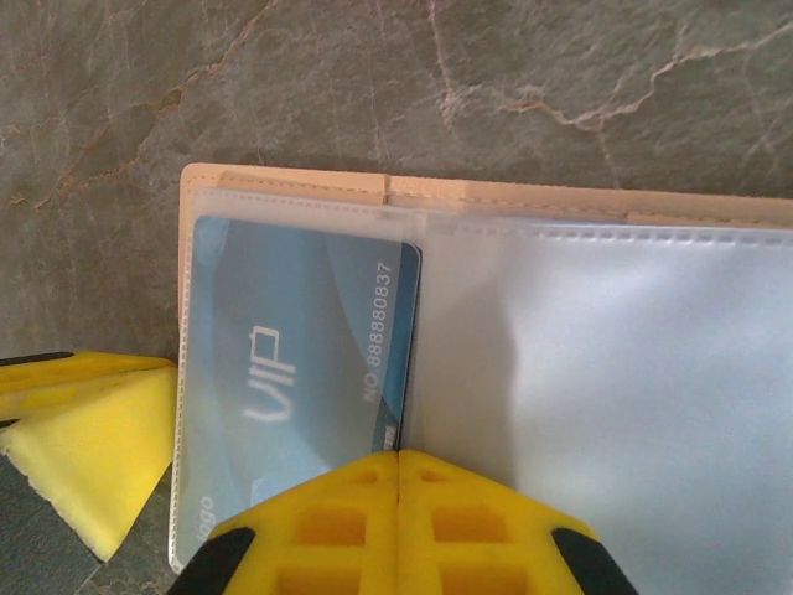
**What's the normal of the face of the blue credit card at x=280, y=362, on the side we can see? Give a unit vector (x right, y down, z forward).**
(-0.46, 0.08, -0.88)

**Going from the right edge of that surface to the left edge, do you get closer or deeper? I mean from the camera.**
Deeper

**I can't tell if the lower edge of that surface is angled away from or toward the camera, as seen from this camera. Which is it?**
Away

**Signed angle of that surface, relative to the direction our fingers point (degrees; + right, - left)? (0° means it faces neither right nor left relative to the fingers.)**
-29

